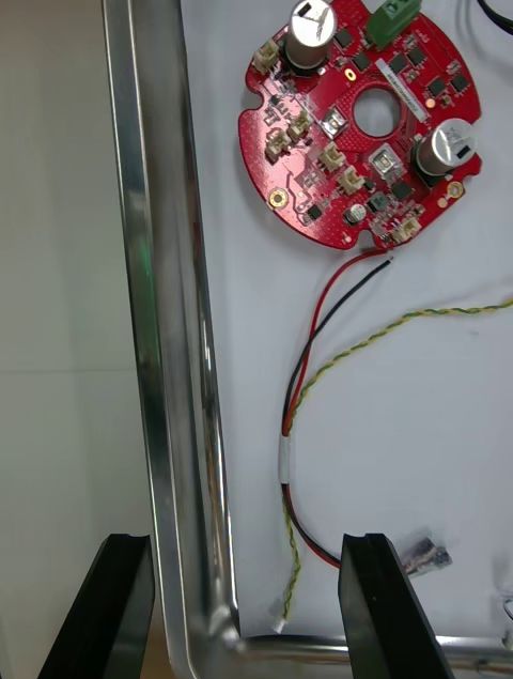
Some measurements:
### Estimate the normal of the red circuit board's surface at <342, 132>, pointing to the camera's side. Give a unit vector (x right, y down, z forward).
[0.05, 0.10, -0.99]

